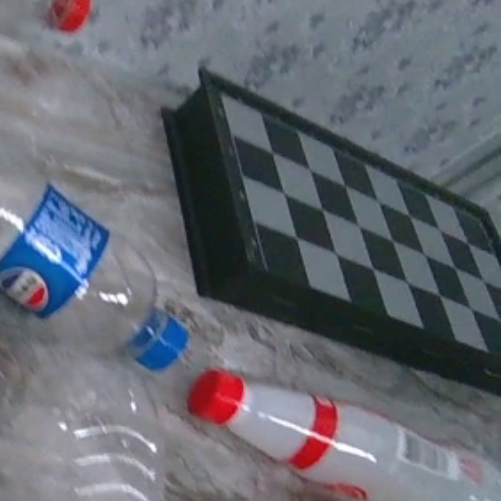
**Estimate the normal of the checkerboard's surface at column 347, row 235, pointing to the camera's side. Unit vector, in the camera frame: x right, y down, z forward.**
(0.70, -0.53, -0.48)

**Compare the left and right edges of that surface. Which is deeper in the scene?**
Right.

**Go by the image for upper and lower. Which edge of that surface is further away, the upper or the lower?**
Upper.

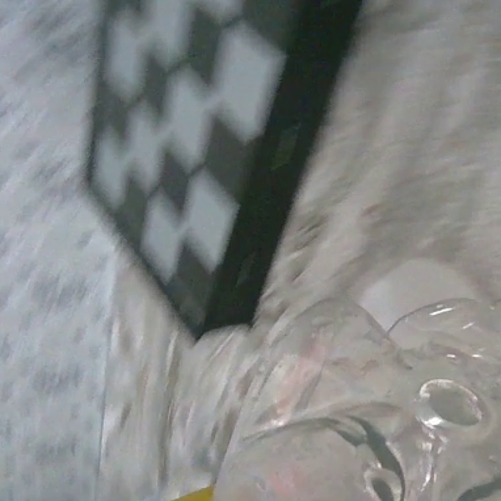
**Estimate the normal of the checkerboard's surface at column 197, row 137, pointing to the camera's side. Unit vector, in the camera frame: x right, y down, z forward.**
(-0.82, 0.10, -0.56)

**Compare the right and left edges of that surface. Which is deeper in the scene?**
Left.

